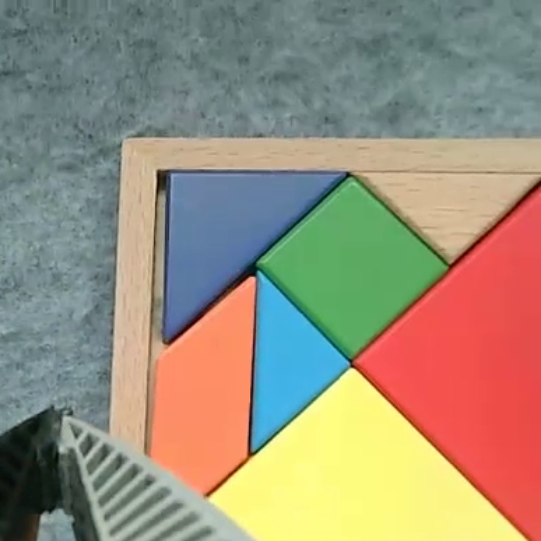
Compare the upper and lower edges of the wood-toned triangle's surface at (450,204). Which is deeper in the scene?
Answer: The upper edge
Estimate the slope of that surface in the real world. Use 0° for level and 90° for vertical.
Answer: 4 deg
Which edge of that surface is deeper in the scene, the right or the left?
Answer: The right edge
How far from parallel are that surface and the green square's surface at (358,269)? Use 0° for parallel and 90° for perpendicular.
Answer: 1 deg
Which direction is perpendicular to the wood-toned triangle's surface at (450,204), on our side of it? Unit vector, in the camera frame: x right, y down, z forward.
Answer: [0.16, -0.26, -0.95]
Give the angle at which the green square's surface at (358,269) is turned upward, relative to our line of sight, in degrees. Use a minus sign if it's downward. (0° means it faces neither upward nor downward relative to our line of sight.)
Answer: 15
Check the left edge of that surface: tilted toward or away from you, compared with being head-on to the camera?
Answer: Toward
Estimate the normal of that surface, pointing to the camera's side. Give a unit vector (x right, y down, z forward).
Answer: [0.15, -0.25, -0.96]
